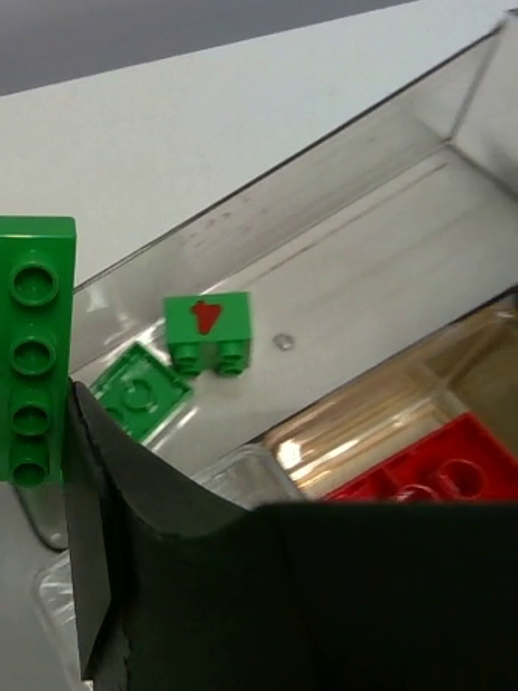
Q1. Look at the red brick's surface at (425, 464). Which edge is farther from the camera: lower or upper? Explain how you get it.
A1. Normal (right, down, forward): x=0.02, y=-0.42, z=-0.91
Result: the upper edge

